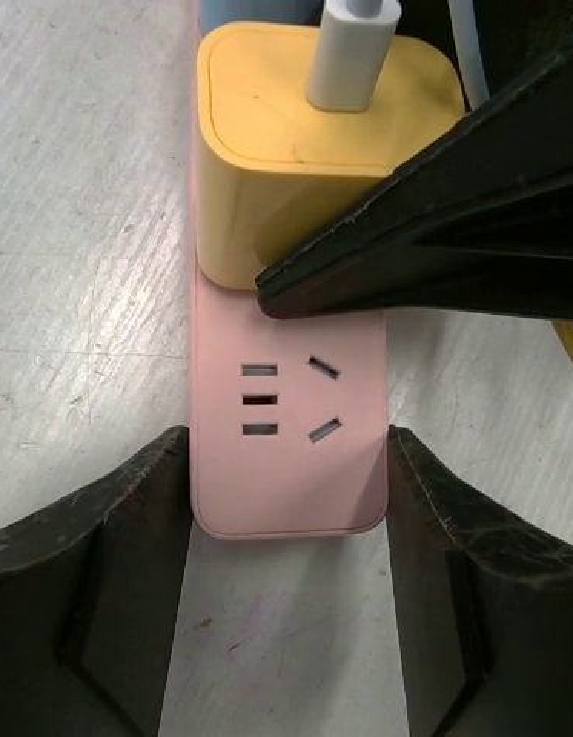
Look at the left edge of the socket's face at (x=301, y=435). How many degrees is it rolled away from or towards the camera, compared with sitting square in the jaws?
11 deg towards

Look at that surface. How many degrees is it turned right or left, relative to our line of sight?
9 deg right

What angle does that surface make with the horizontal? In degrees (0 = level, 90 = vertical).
5 deg

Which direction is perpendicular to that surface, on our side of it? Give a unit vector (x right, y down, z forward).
(0.13, -0.08, -0.99)

